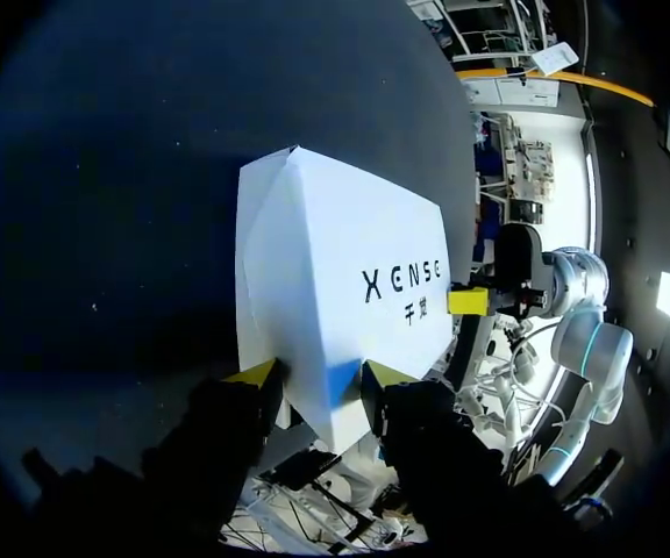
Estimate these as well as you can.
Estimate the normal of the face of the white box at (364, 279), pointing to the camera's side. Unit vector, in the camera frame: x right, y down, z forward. [0.75, -0.03, -0.67]
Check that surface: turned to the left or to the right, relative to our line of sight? right
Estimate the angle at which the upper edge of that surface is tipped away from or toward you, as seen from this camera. 3° away
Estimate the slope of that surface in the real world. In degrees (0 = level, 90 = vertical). 11°
